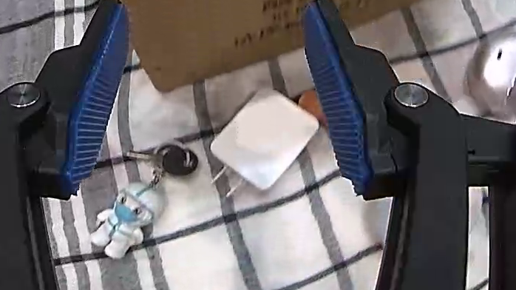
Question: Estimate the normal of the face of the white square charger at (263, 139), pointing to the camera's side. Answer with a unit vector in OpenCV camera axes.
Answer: x=0.04, y=-0.14, z=-0.99

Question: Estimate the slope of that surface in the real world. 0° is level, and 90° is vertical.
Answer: 0°

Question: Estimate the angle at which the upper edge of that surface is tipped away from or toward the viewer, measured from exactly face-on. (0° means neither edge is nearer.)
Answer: 9° away

